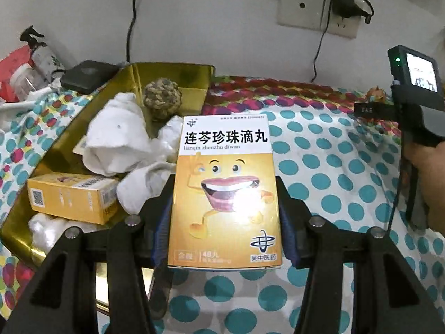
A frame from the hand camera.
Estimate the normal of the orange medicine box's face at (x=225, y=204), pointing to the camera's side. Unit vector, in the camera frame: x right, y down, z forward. x=-0.05, y=-0.50, z=-0.86
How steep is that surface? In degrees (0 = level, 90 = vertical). 11 degrees
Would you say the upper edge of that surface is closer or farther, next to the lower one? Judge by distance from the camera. farther
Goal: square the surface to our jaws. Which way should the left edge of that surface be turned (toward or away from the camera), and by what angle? turn it 3 degrees toward the camera
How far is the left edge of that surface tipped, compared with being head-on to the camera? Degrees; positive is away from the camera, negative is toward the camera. 2
